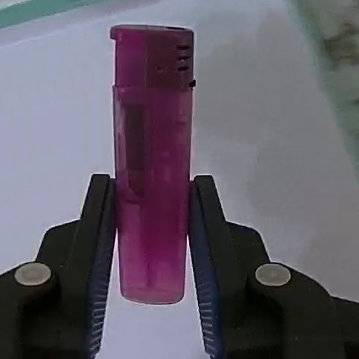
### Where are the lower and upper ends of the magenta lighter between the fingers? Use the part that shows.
(152, 305) and (150, 24)

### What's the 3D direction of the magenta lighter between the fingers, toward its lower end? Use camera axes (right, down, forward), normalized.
[-0.01, 0.93, 0.36]

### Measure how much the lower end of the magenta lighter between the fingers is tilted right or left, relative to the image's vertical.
right by 1 degree

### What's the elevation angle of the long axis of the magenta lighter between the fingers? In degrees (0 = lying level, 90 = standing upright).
37 degrees

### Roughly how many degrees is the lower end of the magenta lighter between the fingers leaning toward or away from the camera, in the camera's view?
away by 21 degrees

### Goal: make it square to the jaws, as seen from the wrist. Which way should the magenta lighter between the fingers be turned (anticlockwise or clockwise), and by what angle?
turn it clockwise by 1 degree

